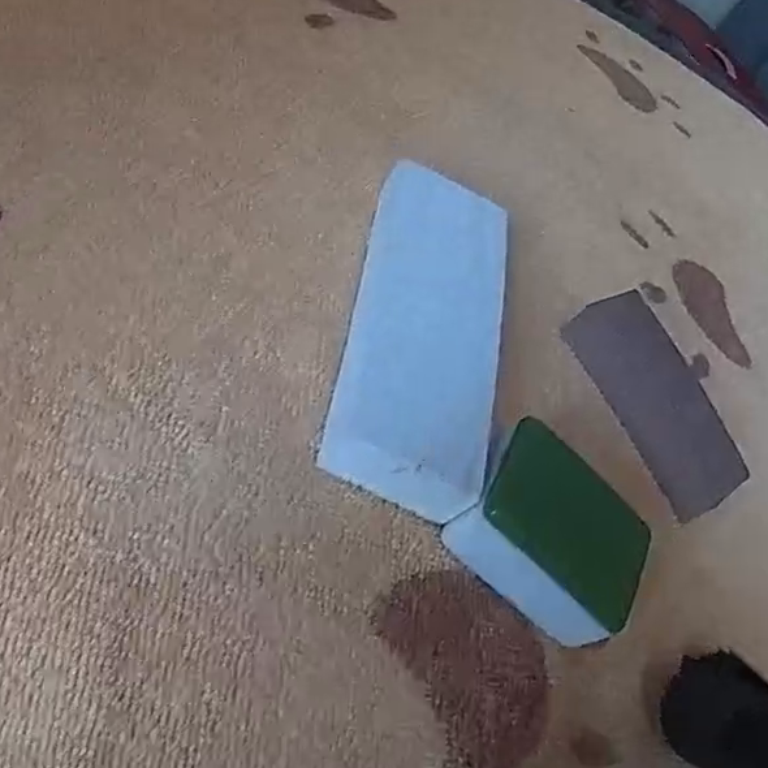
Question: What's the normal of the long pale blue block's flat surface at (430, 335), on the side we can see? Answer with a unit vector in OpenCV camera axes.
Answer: [0.43, -0.50, -0.75]

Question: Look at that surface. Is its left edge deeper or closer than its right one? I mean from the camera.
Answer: Closer

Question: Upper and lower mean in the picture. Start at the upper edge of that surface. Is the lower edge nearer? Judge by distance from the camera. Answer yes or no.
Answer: Yes

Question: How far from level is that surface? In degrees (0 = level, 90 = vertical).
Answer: 2°

